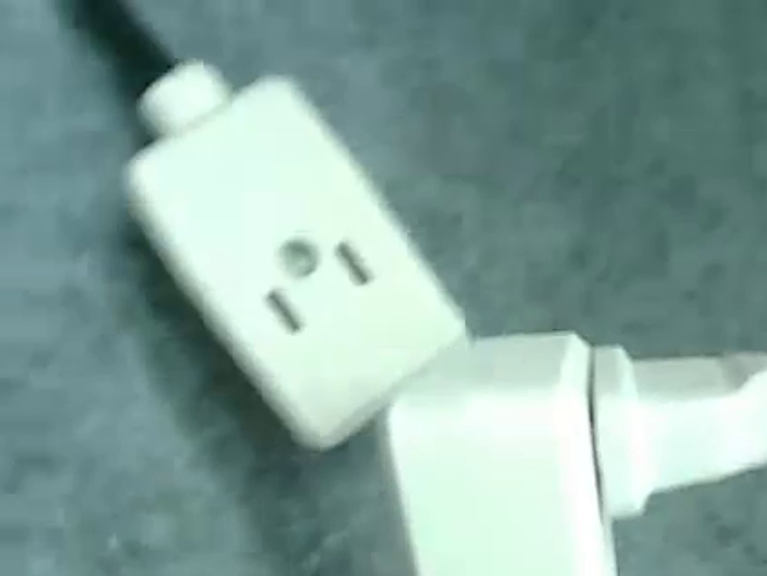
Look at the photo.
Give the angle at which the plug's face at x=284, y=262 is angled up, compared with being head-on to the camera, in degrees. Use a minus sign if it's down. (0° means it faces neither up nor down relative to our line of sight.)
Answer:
8
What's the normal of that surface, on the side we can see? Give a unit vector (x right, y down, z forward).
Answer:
[-0.01, -0.11, -0.99]
